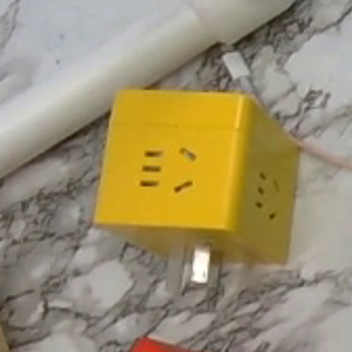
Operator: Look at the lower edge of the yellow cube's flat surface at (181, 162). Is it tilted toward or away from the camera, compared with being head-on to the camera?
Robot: Toward the camera
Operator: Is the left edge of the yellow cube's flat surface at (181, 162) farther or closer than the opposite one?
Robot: Farther
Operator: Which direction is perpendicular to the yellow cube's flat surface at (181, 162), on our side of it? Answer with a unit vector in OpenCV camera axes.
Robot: (-0.45, -0.32, -0.83)
